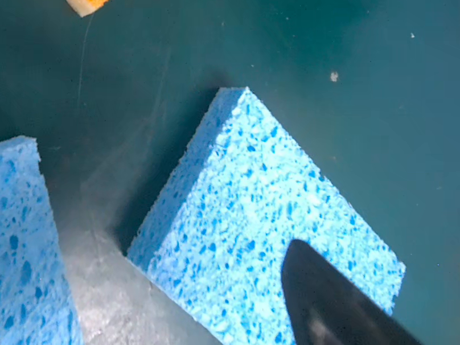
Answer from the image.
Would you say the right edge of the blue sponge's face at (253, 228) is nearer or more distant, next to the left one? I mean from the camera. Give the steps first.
Normal (right, down, forward): [0.67, 0.15, -0.73]
Result: More distant.
